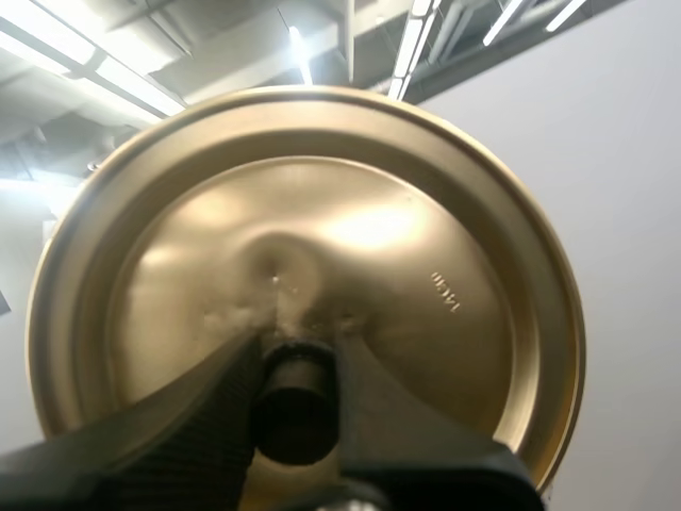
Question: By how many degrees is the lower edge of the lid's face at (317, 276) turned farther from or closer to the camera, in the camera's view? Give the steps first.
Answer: Normal (right, down, forward): [0.01, 0.13, -0.99]
Result: 10° farther from the camera

